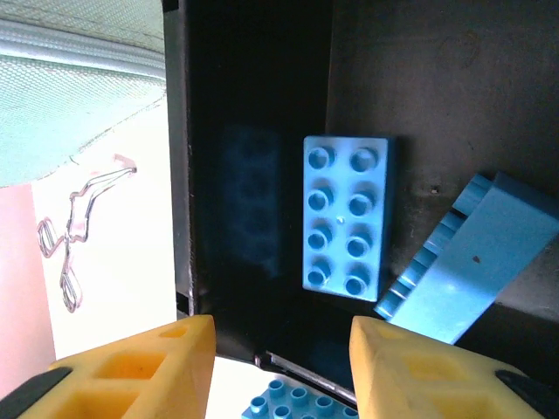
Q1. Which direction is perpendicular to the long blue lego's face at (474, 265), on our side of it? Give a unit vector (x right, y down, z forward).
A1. x=-0.59, y=0.15, z=-0.79

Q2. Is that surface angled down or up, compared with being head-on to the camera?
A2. Down

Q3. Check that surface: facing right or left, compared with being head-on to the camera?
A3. Left

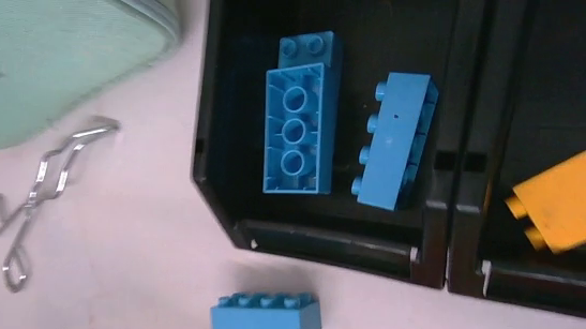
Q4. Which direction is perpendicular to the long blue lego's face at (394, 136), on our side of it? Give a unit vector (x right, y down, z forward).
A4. x=-0.43, y=-0.11, z=-0.89

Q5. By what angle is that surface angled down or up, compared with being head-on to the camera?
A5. 10 degrees up

